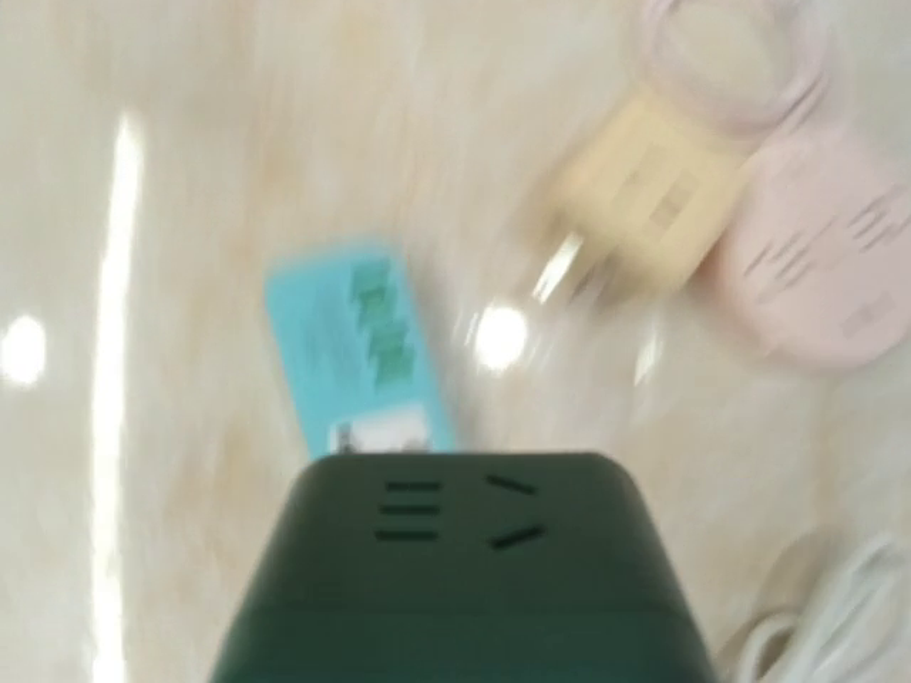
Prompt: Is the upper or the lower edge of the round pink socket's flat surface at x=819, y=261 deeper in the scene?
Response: Upper

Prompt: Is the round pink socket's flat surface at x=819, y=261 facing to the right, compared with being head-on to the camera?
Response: Yes

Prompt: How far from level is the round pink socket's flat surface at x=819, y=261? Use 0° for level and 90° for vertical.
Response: 1°

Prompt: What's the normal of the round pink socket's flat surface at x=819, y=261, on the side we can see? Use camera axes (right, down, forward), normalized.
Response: (0.13, -0.14, -0.98)

